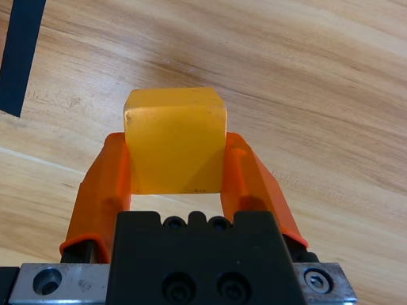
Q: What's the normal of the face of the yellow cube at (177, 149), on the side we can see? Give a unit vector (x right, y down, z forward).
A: [0.09, 0.44, -0.89]
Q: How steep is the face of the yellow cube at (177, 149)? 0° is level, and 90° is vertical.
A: 4 degrees
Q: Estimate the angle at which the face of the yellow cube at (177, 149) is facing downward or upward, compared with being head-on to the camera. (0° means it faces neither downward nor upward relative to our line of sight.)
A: 26 degrees down
